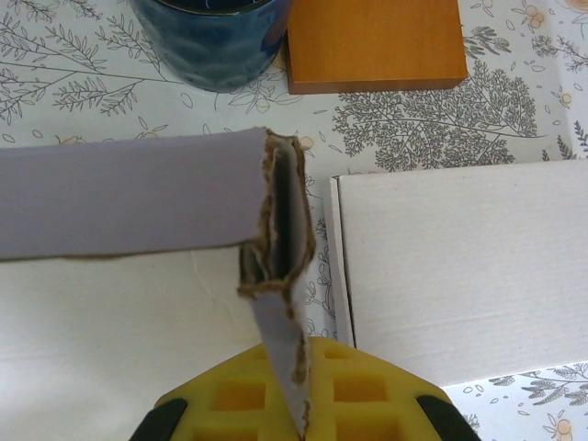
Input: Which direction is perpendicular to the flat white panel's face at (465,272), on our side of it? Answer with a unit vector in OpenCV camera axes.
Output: x=0.14, y=-0.07, z=-0.99
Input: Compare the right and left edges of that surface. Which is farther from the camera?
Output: The right edge
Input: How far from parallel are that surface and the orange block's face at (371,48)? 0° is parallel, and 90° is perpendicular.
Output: 1°
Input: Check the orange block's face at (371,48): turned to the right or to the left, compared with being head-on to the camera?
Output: To the right
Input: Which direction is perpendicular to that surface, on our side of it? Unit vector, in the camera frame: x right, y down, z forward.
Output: x=0.15, y=-0.04, z=-0.99
